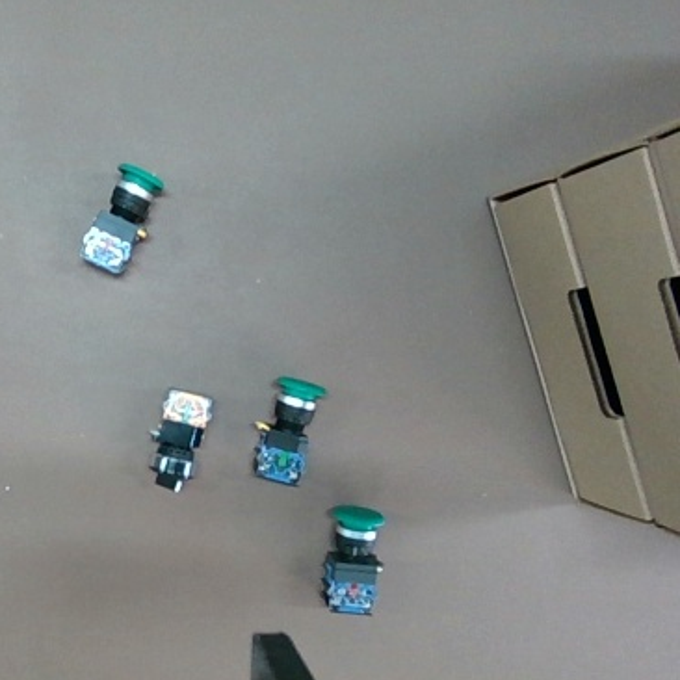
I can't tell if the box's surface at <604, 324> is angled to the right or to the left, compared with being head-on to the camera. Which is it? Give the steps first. Normal (right, down, forward): [-0.92, 0.29, -0.27]
Result: To the left
